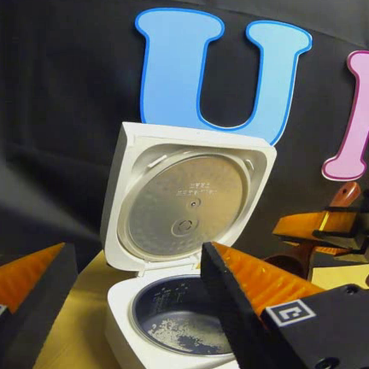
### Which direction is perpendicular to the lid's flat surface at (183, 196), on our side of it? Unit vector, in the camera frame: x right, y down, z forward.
x=0.47, y=0.50, z=-0.73

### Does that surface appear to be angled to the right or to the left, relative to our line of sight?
To the right

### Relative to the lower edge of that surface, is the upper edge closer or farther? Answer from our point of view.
Closer

